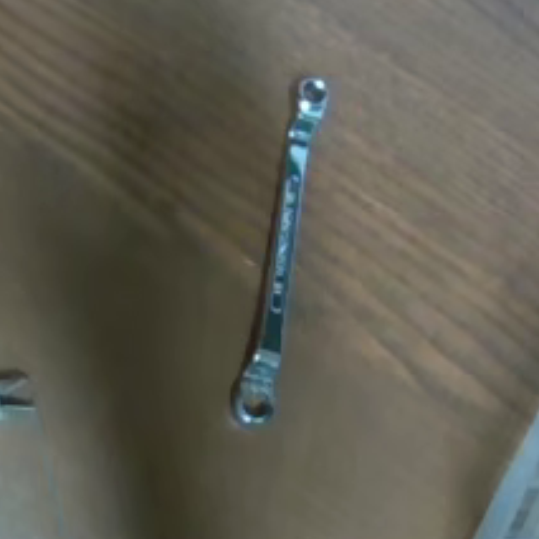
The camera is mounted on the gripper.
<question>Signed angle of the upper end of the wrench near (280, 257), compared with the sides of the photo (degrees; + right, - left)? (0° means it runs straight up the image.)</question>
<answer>10</answer>
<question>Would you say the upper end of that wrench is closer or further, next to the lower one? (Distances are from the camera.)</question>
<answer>Further.</answer>
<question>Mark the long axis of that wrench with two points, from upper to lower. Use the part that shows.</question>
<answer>(310, 78) and (251, 427)</answer>
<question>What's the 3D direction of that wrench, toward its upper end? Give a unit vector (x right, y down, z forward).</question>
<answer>(0.15, -0.93, 0.35)</answer>
